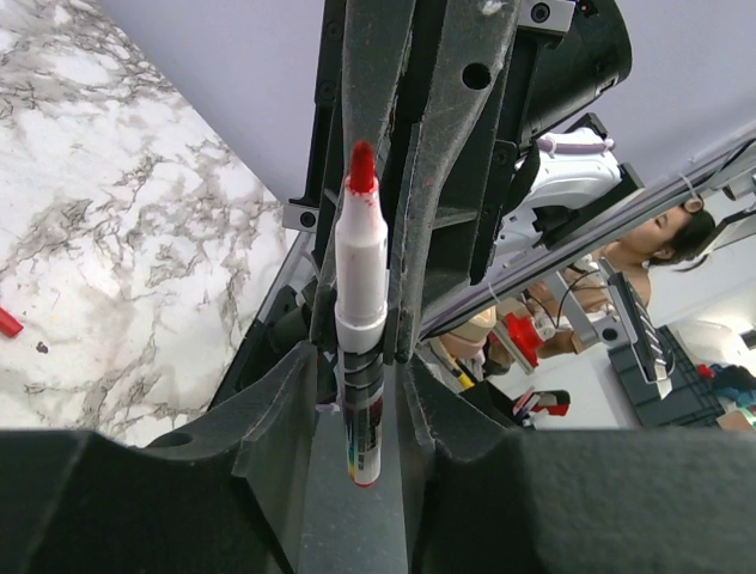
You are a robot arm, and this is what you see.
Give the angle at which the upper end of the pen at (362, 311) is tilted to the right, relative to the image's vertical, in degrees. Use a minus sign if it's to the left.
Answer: -1
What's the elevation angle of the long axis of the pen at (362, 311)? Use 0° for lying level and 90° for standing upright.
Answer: 39°
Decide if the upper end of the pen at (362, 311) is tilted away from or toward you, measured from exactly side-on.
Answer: toward
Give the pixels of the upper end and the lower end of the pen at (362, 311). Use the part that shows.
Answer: (360, 141) and (363, 486)
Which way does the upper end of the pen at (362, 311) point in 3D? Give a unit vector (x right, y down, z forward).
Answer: (0.02, -0.68, -0.74)
